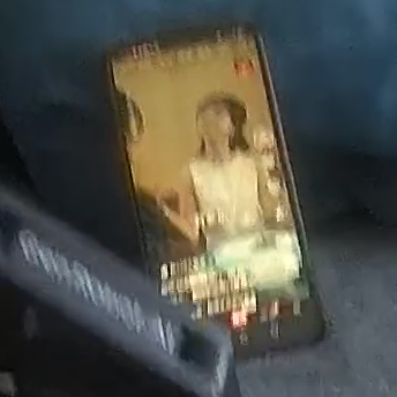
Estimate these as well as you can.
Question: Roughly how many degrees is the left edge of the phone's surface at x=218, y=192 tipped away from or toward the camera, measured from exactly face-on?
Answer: 4 deg toward the camera

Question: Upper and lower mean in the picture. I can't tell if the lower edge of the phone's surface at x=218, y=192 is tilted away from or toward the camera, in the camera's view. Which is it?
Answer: toward the camera

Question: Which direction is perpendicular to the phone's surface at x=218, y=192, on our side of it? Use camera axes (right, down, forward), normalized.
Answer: [0.04, -0.22, -0.97]

